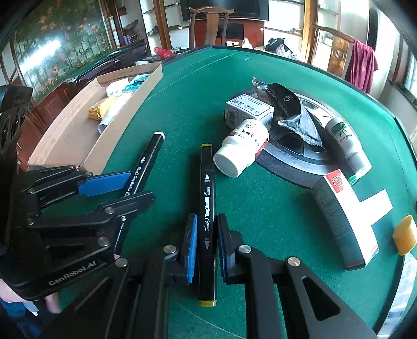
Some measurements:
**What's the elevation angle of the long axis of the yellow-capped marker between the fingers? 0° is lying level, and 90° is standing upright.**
2 deg

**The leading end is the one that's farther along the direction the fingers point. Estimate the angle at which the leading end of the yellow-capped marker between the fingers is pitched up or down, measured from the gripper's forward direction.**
43 deg up

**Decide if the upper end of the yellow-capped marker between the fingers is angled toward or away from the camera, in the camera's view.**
Away

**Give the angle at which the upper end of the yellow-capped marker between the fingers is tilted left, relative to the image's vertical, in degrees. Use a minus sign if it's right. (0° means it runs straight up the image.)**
0

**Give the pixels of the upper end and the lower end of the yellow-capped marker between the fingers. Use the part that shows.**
207,143 and 207,306

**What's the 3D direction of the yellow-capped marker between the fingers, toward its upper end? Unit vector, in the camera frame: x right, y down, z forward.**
(0.00, -0.82, 0.57)

